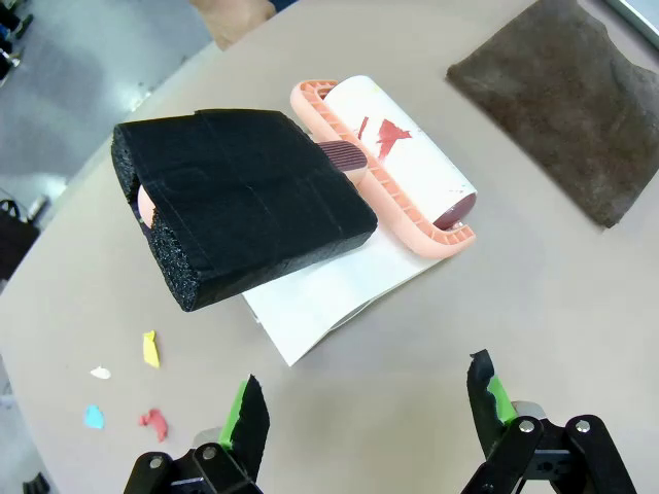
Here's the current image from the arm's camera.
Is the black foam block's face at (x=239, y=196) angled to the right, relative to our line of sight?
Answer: yep
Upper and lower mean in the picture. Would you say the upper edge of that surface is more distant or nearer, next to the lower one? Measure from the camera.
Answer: more distant
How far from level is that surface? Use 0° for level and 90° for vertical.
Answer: 46°
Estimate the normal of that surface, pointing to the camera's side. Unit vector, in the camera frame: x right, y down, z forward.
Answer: [0.48, -0.52, -0.71]
